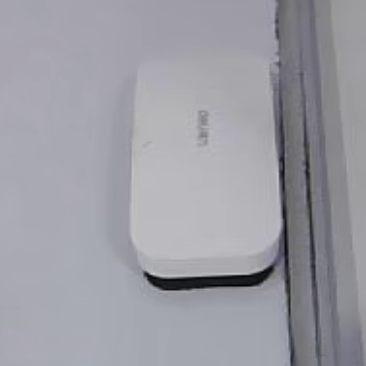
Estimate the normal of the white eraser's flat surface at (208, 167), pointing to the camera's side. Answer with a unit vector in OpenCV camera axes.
[-0.08, -0.73, -0.68]
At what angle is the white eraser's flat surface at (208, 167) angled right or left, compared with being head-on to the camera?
5° left
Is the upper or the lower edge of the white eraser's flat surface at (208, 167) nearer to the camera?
lower
